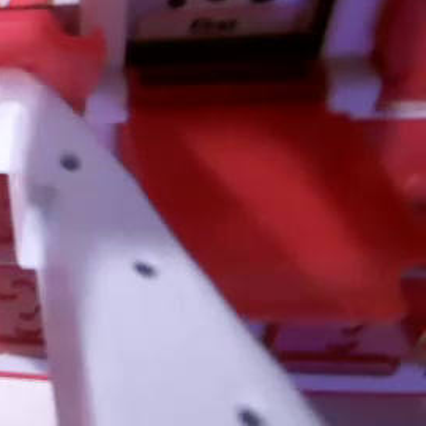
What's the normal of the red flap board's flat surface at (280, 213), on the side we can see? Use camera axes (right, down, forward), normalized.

(0.14, -0.58, -0.80)

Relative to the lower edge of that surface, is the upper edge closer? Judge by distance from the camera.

nope

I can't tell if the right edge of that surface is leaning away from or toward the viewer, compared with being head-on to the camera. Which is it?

away from the viewer

